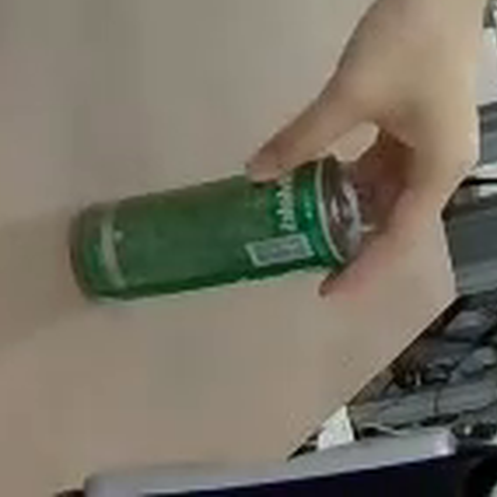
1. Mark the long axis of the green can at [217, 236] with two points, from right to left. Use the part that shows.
[360, 207] and [73, 262]
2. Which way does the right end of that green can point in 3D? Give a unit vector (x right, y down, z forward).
x=0.84, y=-0.16, z=-0.51
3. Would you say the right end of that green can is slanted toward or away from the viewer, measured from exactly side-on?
Toward.
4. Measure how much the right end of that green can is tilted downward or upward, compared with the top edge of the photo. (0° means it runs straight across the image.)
Up by 11°.
